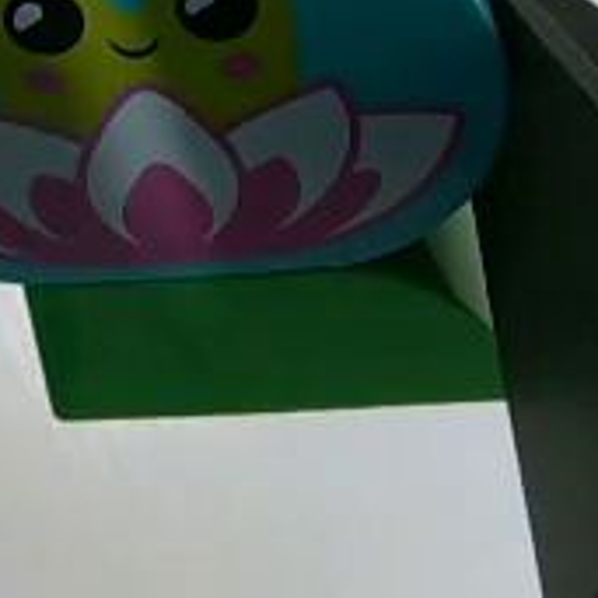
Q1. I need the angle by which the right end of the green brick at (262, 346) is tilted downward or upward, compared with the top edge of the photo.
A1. up by 4°

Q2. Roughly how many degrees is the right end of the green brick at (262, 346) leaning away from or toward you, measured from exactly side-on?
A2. toward by 6°

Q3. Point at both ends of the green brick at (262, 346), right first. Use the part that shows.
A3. (496, 329) and (29, 362)

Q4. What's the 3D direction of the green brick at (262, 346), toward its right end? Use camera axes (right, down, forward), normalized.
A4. x=0.99, y=-0.08, z=-0.08

